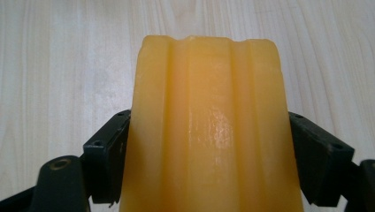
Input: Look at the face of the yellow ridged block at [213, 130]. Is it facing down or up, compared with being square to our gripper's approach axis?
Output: Up
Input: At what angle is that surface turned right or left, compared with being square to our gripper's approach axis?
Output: 2 degrees left
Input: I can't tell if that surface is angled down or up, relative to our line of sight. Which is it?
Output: Up
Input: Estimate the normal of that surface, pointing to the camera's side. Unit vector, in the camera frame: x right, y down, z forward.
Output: (-0.01, -0.27, -0.96)
